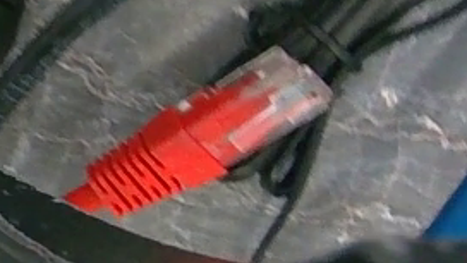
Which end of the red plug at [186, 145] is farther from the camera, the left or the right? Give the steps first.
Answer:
Ends: right [312, 70]; left [73, 211]
Axis, left to right (right, down, forward): (0.81, -0.57, -0.11)
Result: left
